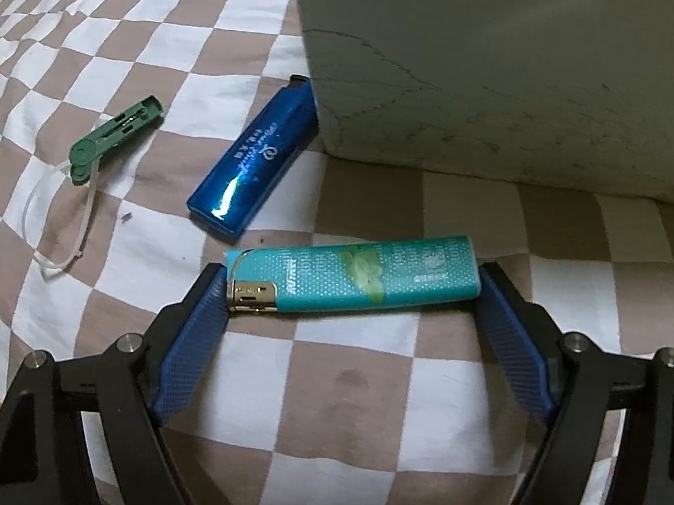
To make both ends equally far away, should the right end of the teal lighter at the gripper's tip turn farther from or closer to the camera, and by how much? turn it farther from the camera by 2 degrees
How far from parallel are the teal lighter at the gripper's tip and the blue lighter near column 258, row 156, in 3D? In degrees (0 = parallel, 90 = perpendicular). 62 degrees
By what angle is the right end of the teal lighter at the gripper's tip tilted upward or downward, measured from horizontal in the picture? up by 3 degrees
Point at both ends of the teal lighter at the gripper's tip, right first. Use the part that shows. column 478, row 266 and column 226, row 281
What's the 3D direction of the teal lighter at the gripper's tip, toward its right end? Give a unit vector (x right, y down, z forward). (1.00, -0.06, -0.07)
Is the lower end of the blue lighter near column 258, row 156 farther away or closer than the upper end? closer
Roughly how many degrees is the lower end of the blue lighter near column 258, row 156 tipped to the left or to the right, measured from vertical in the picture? left by 37 degrees
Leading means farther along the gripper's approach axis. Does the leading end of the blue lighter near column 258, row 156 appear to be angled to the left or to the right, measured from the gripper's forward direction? right
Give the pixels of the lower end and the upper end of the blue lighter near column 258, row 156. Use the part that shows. column 205, row 229 and column 314, row 84
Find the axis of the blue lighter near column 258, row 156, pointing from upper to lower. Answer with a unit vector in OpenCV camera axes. (-0.45, 0.84, -0.31)
